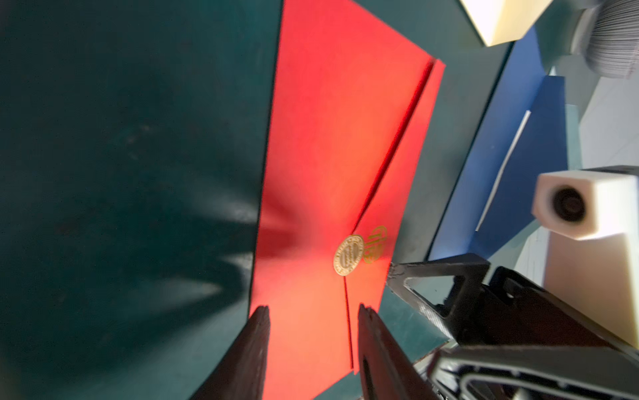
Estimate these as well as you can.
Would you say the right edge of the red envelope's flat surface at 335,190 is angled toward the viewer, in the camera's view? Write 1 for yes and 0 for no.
0
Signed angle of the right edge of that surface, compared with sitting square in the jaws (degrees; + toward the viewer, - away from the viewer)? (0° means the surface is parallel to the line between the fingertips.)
-35
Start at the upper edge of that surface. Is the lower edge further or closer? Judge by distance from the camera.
further
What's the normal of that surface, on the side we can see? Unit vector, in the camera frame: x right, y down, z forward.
(0.59, 0.32, -0.74)
